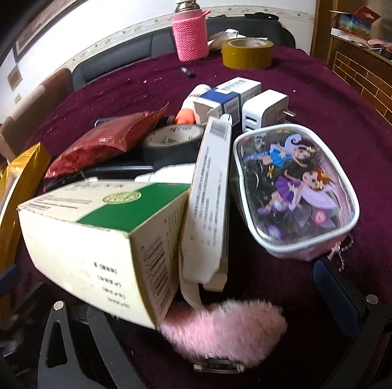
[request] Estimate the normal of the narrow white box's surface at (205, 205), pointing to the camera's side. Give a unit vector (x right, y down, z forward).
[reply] (0.06, -0.61, -0.79)
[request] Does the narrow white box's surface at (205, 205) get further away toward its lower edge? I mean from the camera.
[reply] no
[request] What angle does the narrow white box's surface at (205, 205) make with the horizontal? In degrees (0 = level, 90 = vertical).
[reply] 16°
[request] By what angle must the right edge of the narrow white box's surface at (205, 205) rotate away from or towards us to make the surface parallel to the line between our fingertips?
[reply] turn it 14° towards us
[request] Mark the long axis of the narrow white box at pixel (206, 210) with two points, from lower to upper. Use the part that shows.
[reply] (196, 308) and (222, 113)
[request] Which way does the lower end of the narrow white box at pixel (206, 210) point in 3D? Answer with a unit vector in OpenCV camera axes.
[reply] (-0.15, 0.79, -0.59)
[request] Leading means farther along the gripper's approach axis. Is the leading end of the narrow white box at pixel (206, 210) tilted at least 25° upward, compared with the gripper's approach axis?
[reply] yes
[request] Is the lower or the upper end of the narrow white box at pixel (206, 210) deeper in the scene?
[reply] upper
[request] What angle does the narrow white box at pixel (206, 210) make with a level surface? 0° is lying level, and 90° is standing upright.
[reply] 5°
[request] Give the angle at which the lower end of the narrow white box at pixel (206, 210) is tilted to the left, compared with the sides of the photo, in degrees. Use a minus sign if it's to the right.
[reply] 8
